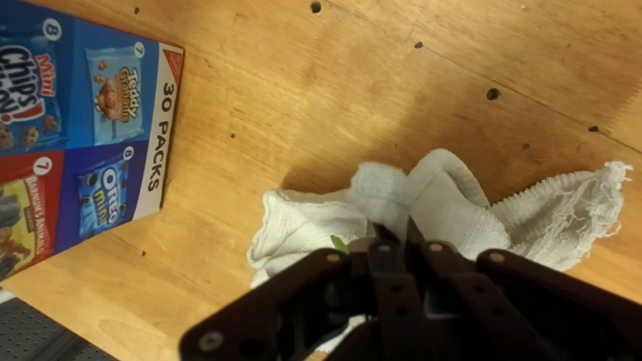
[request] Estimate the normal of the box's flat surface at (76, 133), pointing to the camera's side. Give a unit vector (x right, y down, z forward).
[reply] x=0.95, y=0.30, z=-0.12
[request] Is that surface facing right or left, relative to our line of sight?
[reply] right
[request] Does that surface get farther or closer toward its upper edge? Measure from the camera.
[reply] closer
